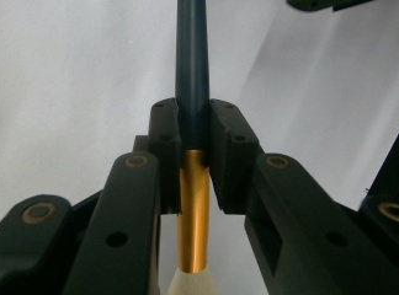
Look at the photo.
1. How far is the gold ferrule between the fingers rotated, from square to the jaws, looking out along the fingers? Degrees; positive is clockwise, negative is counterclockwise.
-1
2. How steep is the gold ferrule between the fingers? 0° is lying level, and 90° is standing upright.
3 deg
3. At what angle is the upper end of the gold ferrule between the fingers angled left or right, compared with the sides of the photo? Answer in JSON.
{"direction": "none", "degrees": 0}
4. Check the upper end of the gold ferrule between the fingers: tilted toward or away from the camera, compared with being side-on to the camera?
toward
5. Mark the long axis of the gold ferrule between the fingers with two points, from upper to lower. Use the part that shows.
(194, 150) and (193, 272)
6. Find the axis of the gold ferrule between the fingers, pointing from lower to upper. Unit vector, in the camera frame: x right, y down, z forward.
(0.00, -0.99, -0.15)
